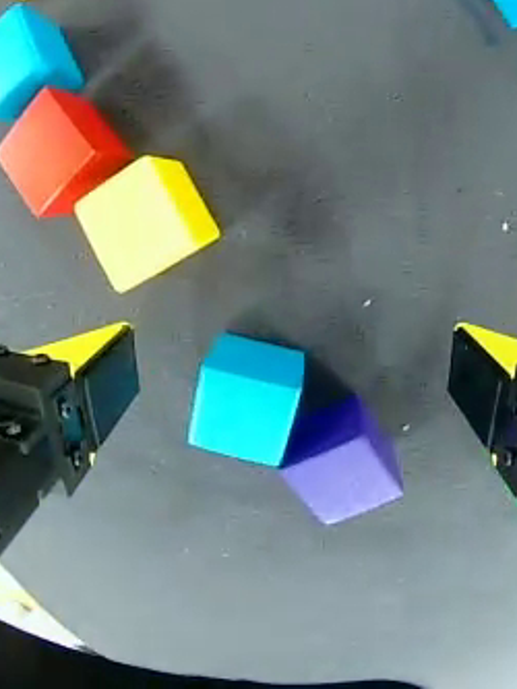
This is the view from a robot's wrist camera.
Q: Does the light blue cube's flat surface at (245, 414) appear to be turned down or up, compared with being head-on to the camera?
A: Down
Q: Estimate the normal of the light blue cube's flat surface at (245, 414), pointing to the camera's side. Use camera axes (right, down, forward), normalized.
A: (-0.14, 0.32, -0.94)
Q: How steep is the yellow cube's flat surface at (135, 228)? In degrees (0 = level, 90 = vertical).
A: 1°
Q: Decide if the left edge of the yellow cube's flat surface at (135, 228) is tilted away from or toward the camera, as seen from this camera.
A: Away
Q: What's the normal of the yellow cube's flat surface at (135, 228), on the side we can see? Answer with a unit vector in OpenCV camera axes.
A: (-0.13, 0.35, -0.93)
